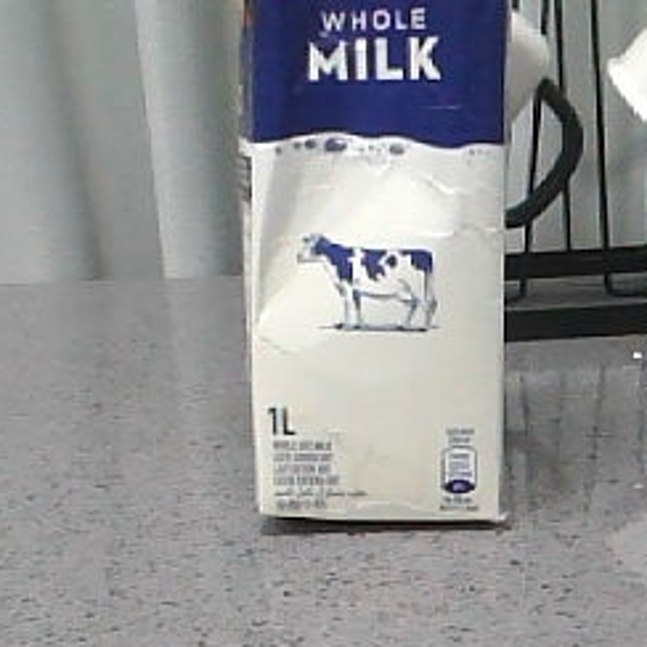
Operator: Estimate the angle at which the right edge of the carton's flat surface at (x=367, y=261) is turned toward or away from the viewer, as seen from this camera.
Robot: 6 degrees toward.
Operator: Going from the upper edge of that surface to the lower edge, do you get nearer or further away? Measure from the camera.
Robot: Further away.
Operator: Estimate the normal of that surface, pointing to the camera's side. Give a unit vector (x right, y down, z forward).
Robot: (-0.13, 0.19, -0.97)
